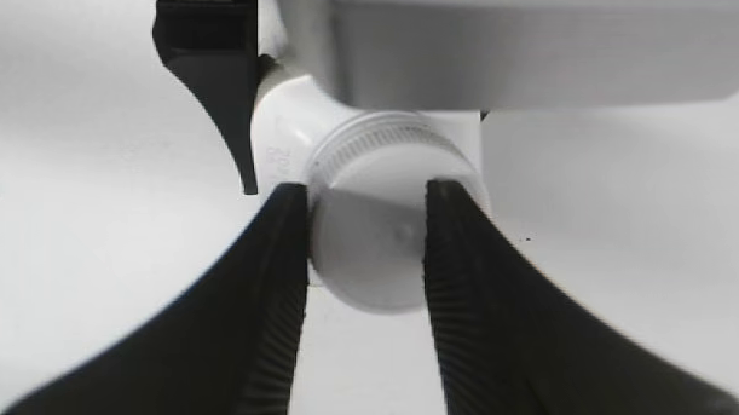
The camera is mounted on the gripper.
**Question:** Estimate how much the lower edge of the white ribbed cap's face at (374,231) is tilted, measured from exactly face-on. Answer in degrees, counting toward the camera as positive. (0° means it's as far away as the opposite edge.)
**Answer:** -25

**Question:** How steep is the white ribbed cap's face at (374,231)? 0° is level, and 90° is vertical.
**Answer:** 1°

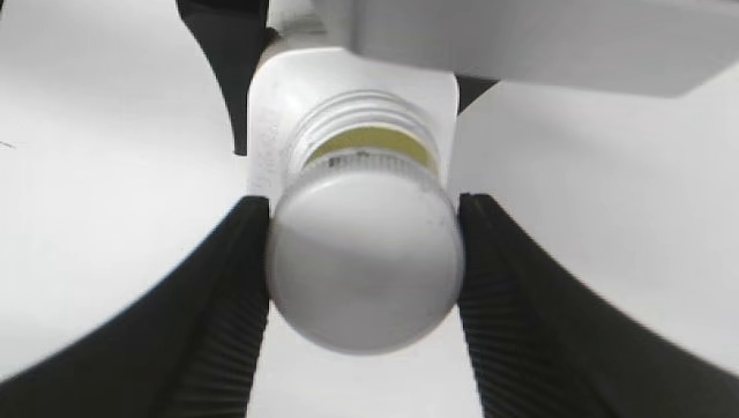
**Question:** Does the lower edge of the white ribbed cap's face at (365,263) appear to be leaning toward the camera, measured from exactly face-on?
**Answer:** nope

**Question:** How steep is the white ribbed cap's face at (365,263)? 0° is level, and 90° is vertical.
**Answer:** 9°

